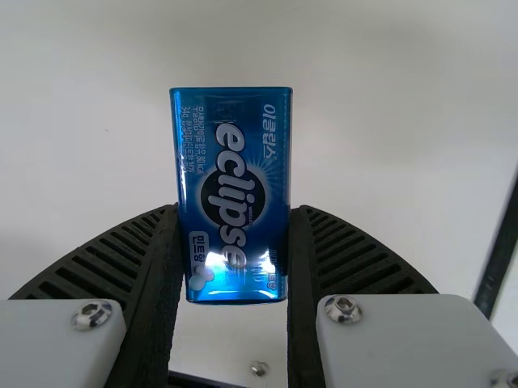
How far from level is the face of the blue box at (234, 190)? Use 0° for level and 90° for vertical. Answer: 4 deg
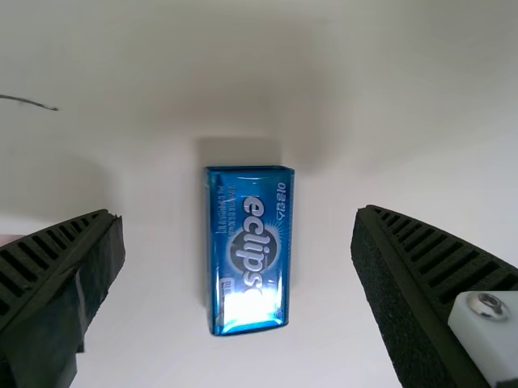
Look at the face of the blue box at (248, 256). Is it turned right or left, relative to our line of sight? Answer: Right
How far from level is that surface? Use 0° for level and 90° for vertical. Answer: 2 deg
